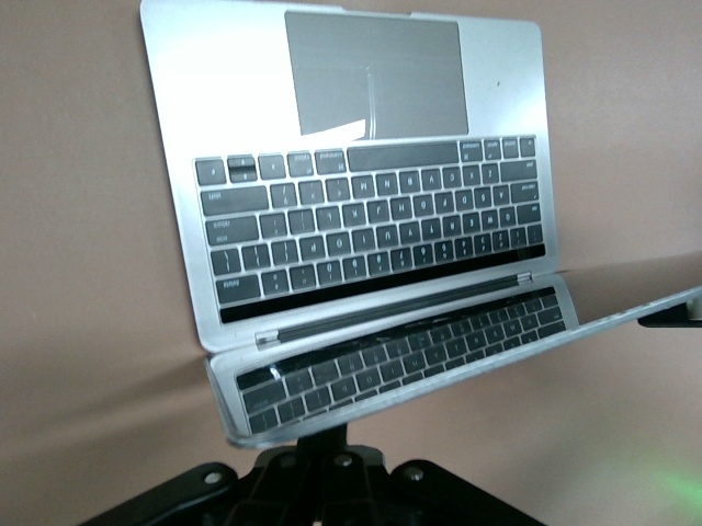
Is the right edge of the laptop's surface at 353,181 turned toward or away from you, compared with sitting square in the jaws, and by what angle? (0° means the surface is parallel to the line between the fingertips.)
23° away.

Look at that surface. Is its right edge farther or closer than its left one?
Farther.

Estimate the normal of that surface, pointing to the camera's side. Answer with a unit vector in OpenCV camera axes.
(0.38, 0.06, -0.92)

